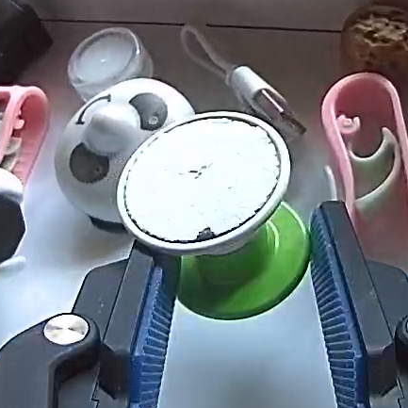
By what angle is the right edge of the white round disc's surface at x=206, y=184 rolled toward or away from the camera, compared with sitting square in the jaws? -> toward by 14 degrees
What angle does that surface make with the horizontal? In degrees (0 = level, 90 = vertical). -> 9 degrees
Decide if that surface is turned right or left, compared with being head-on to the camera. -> left
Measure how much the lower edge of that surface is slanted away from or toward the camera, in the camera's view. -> toward by 39 degrees
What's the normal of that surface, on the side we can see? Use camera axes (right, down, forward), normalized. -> x=-0.28, y=-0.58, z=-0.76
